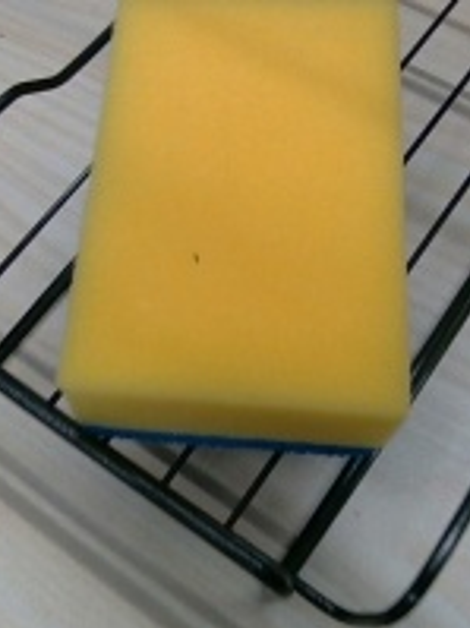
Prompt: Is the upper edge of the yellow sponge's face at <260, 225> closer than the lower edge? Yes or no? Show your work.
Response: Normal (right, down, forward): (0.06, -0.42, -0.90)
Result: no

